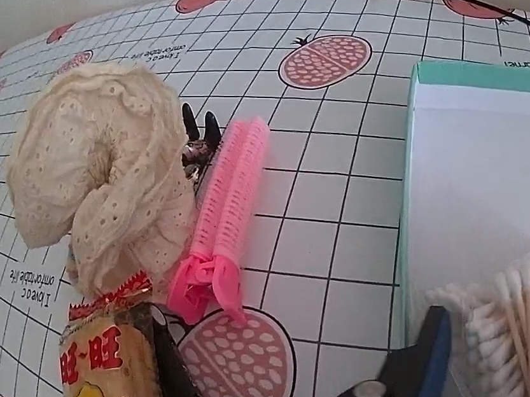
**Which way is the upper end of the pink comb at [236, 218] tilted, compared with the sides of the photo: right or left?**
Right.

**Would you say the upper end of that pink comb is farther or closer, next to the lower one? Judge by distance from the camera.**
Farther.

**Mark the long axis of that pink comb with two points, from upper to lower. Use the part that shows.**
[262, 119] and [221, 320]

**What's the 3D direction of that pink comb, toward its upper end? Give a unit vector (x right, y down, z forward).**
x=0.16, y=-0.79, z=0.59

